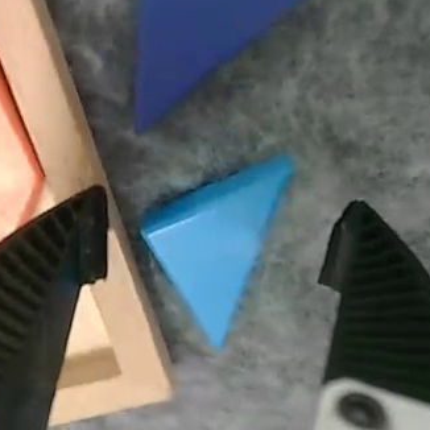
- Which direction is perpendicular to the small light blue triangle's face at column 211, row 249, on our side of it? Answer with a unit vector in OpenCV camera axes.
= [0.09, 0.47, -0.88]
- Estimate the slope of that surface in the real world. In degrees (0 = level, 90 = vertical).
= 3°.
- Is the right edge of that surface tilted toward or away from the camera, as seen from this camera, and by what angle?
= Away from the camera by 6°.
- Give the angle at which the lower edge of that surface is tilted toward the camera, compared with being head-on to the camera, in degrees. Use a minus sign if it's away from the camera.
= -31
